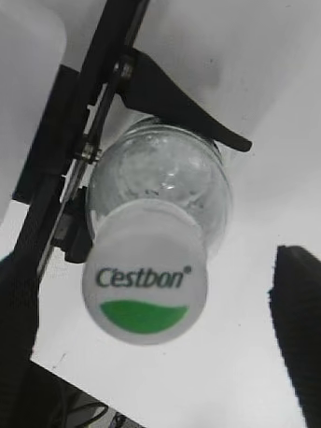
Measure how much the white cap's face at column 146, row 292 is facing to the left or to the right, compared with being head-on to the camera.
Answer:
4° to the left.
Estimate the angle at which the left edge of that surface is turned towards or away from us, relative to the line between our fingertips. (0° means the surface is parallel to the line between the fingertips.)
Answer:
3° away from us.
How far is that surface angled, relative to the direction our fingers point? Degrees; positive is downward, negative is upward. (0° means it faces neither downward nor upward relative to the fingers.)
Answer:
-14
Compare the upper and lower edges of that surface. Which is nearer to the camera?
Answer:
The upper edge.
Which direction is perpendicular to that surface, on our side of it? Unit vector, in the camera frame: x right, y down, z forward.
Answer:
[-0.03, 0.24, -0.97]
